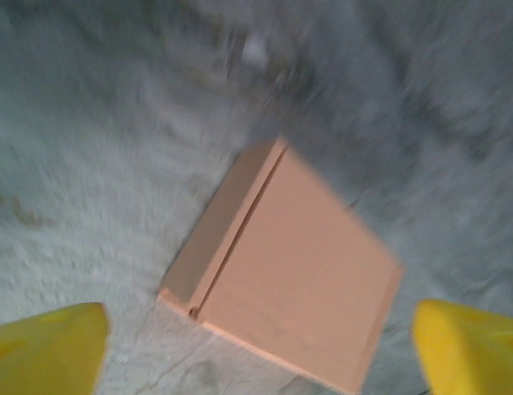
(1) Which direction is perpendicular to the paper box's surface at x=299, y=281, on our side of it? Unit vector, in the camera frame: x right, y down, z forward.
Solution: [0.60, 0.00, -0.80]
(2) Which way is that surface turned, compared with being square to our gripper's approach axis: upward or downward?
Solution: Up
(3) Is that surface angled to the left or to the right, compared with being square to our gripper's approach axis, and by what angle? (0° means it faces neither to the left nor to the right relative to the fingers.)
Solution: Right by 40°
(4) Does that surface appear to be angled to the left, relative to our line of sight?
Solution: Nope
